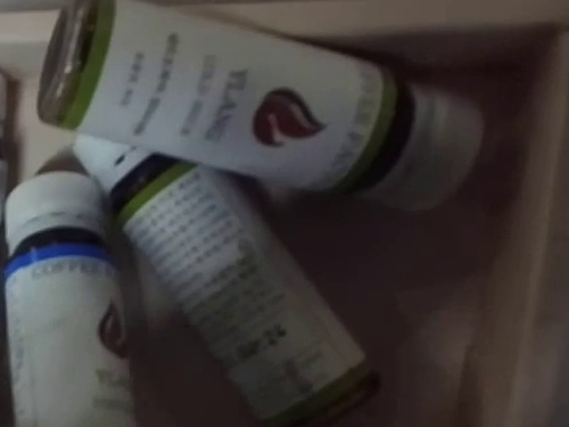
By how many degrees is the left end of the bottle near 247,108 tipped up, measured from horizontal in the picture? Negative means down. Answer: 14
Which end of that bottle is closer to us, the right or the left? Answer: Left.
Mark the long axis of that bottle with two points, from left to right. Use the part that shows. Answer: 45,58 and 473,163
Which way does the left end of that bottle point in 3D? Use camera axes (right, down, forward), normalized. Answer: (-0.87, -0.25, -0.43)
